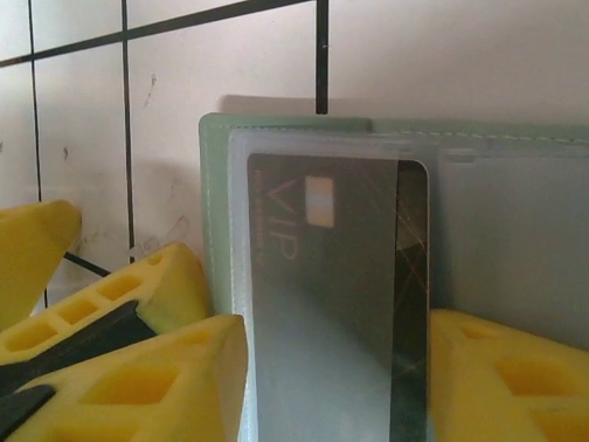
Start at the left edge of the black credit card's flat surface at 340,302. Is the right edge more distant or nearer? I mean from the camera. Nearer
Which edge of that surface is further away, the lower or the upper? Lower
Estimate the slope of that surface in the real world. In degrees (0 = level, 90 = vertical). 1°
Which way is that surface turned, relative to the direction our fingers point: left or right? Left
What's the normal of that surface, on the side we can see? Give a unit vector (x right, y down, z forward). [-0.67, 0.15, -0.72]
